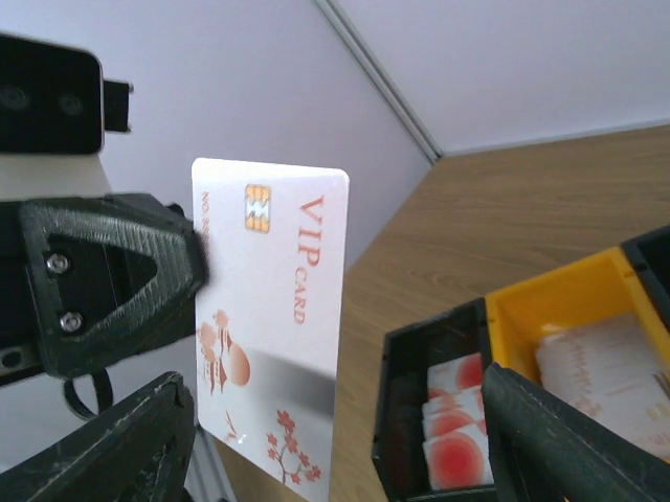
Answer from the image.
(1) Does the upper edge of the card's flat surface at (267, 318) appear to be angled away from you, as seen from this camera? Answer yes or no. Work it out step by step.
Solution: Normal (right, down, forward): x=-0.58, y=0.16, z=-0.80
Result: no
